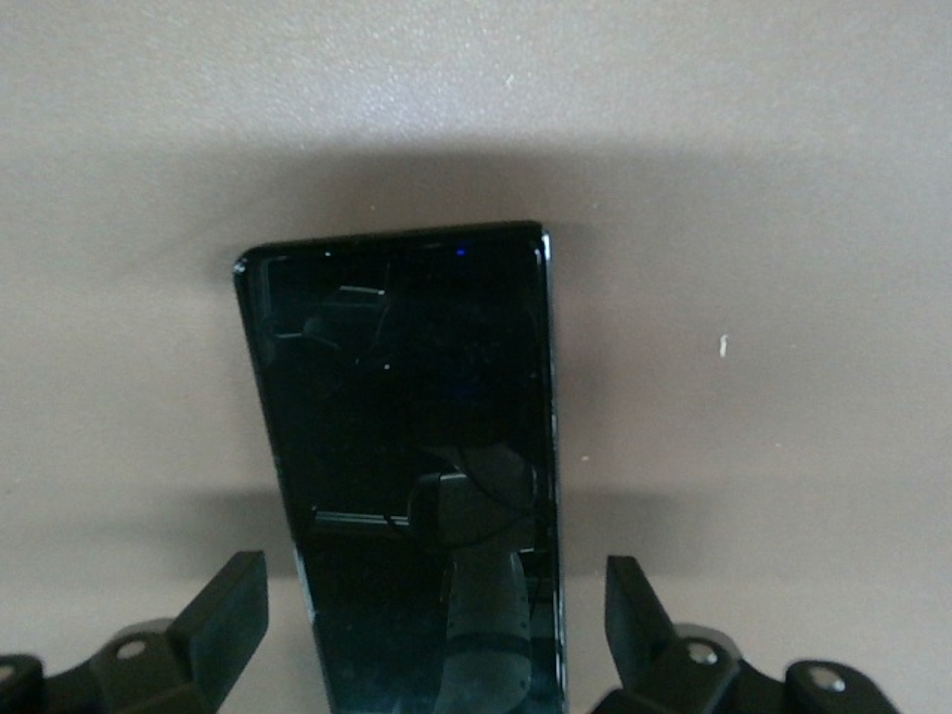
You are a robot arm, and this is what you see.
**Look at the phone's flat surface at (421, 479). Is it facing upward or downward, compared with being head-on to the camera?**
down

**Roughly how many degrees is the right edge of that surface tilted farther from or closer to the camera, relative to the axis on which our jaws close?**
1 degree closer

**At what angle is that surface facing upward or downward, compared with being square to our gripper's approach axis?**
12 degrees down

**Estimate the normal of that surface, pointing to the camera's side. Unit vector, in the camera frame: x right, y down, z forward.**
(-0.02, 0.32, -0.95)

